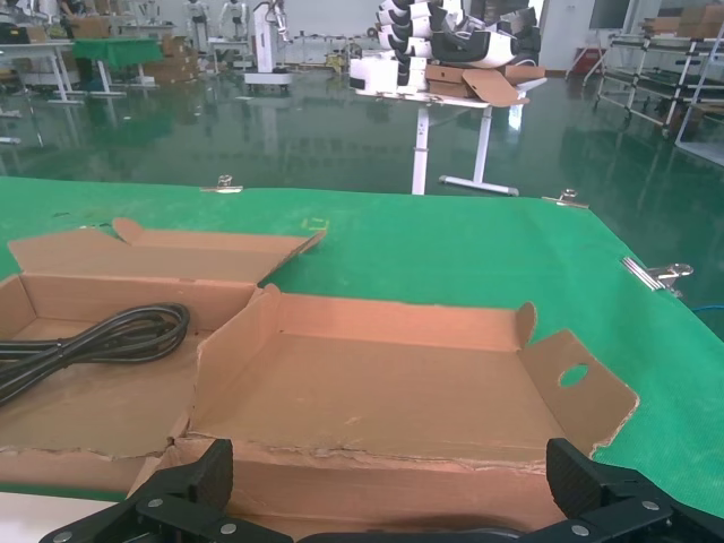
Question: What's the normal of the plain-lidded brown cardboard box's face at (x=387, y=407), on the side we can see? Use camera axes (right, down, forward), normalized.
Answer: (0.04, -0.96, -0.27)

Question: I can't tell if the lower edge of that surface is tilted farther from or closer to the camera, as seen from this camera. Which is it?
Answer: Closer.

